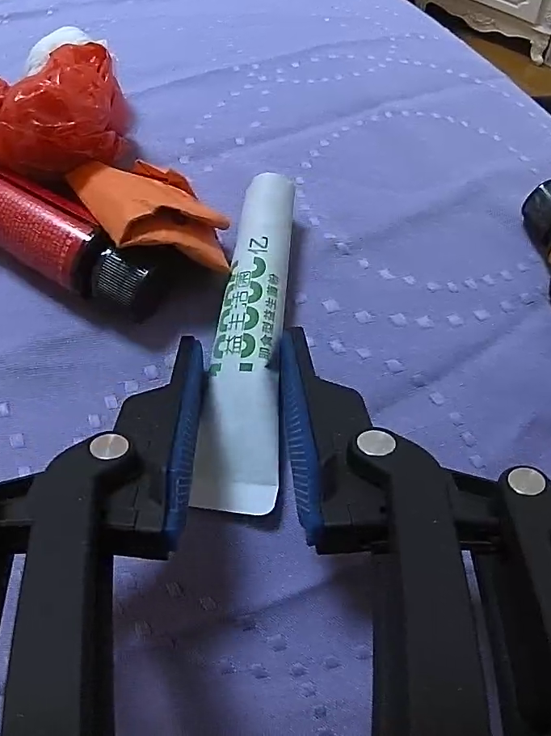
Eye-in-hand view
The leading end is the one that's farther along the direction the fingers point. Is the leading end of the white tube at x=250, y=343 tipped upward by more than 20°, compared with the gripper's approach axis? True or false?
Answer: true
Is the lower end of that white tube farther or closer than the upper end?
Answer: closer
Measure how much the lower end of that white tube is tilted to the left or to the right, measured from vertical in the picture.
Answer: 7° left
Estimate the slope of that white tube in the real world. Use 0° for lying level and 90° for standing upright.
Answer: 4°
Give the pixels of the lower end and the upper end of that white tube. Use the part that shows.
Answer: x=228, y=512 and x=271, y=173
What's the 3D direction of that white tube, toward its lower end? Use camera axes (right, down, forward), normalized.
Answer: [-0.09, 0.93, -0.35]
